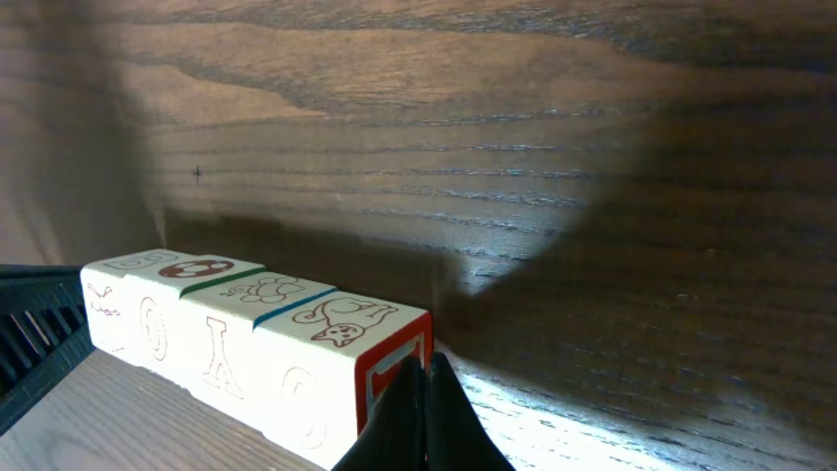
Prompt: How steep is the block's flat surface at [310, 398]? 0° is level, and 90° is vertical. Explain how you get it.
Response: Normal (right, down, forward): x=-0.48, y=0.16, z=-0.86
Up: x=-0.51, y=0.18, z=-0.84
Result: 2°

